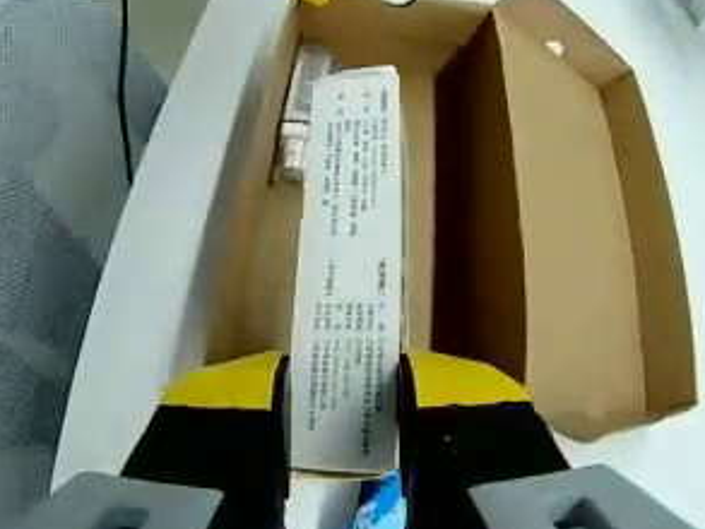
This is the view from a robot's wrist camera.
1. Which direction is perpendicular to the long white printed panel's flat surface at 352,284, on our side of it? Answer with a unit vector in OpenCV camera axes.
[-0.15, -0.26, -0.95]
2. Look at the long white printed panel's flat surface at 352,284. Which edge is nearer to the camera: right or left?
The right edge
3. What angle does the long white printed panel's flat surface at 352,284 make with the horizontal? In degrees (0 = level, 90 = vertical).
16°
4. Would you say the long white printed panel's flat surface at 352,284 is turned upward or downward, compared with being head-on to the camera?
Upward
